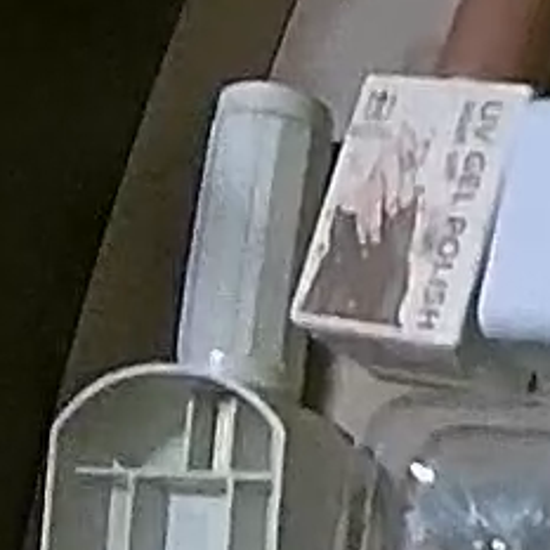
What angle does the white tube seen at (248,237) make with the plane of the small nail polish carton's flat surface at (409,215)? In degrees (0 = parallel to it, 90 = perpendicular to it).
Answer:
1 degree
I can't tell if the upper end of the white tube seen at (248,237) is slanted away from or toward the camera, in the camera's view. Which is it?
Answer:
away
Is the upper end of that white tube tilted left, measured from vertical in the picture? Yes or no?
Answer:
no
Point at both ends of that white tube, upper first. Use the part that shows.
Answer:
(272,82) and (228,393)
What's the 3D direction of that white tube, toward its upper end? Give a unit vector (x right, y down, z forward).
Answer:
x=0.15, y=-0.94, z=0.30
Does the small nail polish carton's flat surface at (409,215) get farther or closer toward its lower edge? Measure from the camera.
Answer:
closer
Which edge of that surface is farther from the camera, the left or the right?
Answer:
left
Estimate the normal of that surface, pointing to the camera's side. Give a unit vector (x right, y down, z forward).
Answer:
x=-0.61, y=-0.35, z=-0.71
